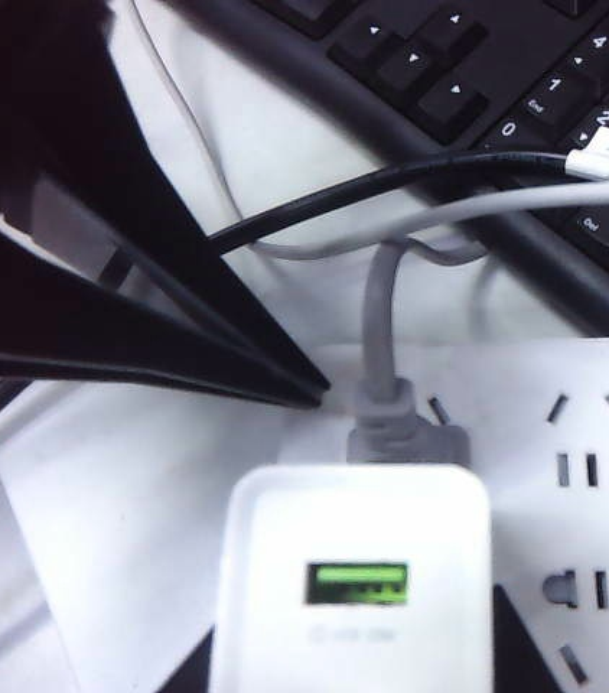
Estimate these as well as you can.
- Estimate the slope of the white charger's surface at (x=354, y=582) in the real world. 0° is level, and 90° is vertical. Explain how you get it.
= Normal (right, down, forward): (-0.25, -0.31, -0.92)
Up: (-0.33, -0.40, -0.86)
Result: 8°
